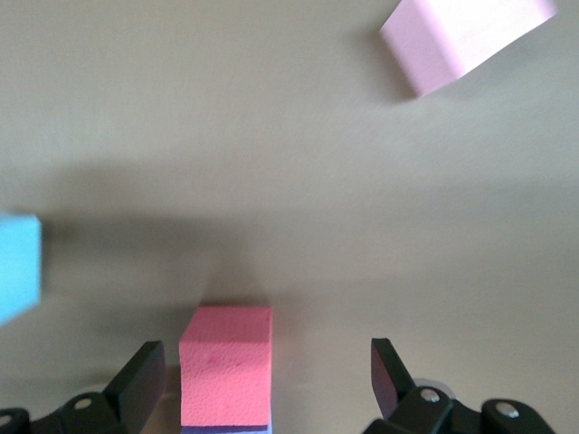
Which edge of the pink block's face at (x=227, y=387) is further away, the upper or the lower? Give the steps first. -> Normal (right, down, forward): x=0.10, y=0.14, z=-0.99
Result: the lower edge
